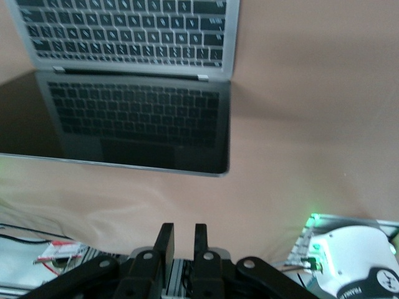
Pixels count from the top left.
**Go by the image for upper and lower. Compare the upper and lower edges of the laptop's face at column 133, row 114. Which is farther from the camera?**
Upper

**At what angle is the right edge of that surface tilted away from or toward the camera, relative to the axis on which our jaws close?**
Away by 2°

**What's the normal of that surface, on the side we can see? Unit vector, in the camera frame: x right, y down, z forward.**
[0.02, -0.79, -0.61]

